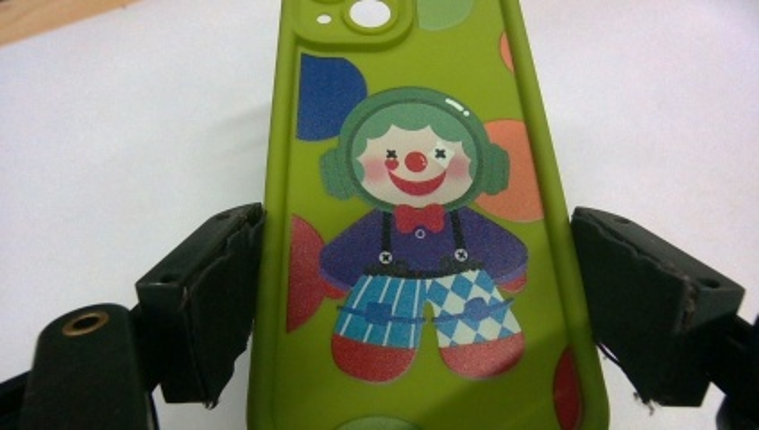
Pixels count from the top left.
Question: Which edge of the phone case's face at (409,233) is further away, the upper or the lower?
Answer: upper

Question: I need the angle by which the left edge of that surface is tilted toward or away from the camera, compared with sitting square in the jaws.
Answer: 2° toward

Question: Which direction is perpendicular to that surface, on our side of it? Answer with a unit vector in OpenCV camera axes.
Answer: (0.03, -0.36, -0.93)

